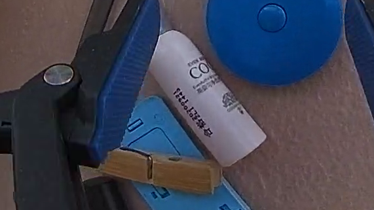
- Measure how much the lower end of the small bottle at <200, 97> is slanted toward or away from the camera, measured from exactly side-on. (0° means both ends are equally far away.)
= 5 degrees toward
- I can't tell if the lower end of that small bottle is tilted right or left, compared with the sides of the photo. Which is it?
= right
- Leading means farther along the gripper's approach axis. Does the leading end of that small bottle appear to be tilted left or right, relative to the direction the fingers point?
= left
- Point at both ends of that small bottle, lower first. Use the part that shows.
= <248, 155> and <156, 37>
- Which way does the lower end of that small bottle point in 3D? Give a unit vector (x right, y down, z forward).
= (0.58, 0.81, -0.09)
